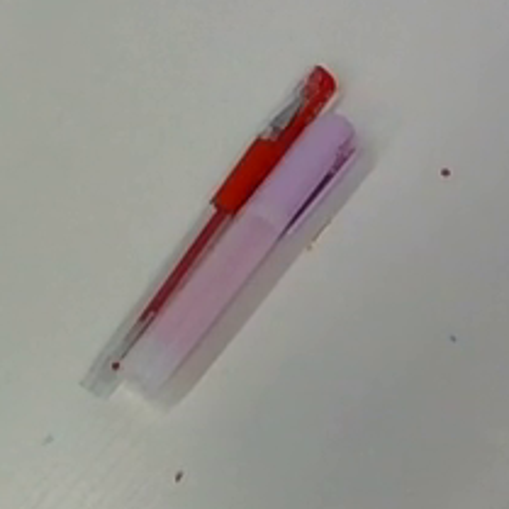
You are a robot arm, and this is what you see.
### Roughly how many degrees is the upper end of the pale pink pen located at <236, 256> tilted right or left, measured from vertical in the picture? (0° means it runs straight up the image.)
Right by 39 degrees.

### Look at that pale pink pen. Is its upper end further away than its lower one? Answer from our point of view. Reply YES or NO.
YES

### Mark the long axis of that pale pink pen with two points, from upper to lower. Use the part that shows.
<347, 120> and <133, 382>

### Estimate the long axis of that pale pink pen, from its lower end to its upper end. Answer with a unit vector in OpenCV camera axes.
[0.60, -0.78, 0.18]

